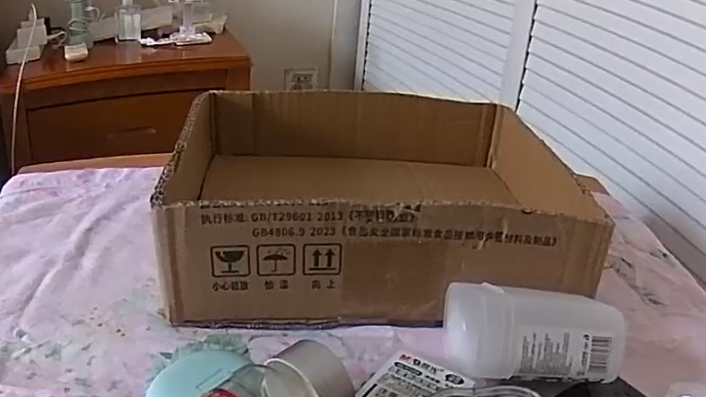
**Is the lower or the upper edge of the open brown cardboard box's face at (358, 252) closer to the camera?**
upper

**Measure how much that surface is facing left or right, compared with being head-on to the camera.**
right by 7°

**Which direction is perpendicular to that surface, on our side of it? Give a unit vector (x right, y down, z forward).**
x=0.10, y=0.41, z=-0.91

